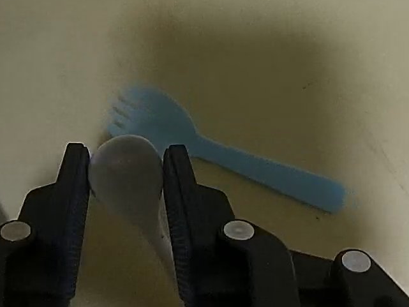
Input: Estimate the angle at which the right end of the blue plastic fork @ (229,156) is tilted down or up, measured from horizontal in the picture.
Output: 25° down
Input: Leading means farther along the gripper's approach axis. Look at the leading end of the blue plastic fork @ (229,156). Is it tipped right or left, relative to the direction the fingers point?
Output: left
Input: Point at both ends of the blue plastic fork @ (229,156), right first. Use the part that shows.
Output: (343,207) and (116,101)
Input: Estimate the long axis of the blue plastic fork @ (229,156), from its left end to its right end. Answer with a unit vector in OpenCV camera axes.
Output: (0.90, 0.43, 0.07)
